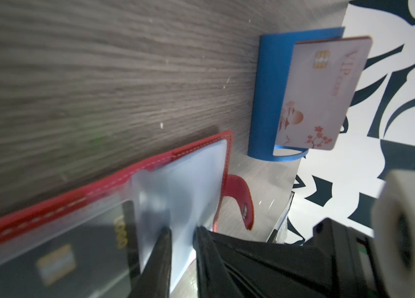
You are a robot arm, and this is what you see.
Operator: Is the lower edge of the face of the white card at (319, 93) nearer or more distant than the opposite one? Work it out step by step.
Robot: Normal (right, down, forward): (-0.19, 0.49, -0.85)
Result: more distant
